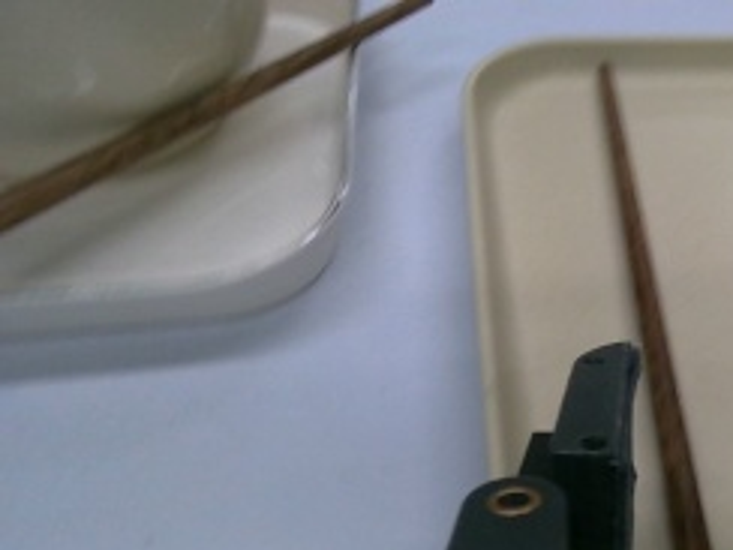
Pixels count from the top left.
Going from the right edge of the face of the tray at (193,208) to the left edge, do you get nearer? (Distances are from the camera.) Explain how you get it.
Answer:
Normal (right, down, forward): [-0.19, -0.69, -0.70]
Result: No
